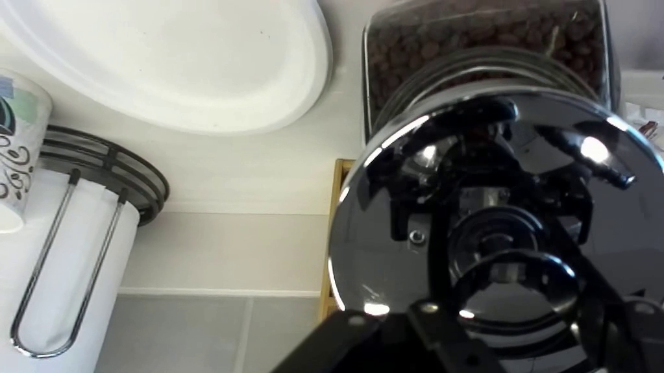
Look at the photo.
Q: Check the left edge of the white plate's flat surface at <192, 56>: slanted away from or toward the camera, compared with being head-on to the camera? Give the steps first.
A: Normal (right, down, forward): [-0.13, 0.83, -0.54]
Result: Away.
